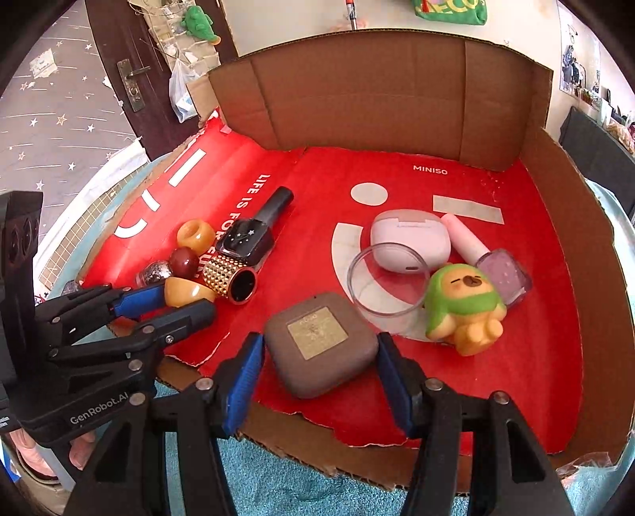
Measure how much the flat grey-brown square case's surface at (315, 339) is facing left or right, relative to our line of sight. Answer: 8 degrees left.
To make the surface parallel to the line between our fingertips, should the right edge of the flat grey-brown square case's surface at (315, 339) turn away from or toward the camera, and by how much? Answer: Turn it 7 degrees away from the camera.
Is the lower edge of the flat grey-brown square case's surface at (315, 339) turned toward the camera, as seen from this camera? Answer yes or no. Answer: Yes.
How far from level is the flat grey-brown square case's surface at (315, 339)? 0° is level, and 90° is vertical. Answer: 9 degrees.
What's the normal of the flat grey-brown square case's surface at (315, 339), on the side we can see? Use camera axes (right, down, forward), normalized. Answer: x=-0.13, y=-0.72, z=-0.69
